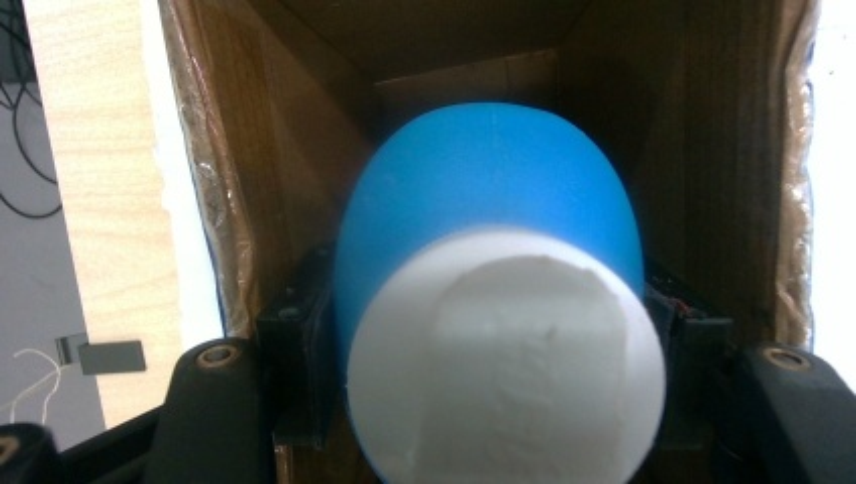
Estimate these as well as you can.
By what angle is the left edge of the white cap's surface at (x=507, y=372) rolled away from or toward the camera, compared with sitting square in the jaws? 2 degrees away
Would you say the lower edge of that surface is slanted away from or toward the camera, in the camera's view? away
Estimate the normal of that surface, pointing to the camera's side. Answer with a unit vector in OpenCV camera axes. (-0.04, 0.09, -1.00)
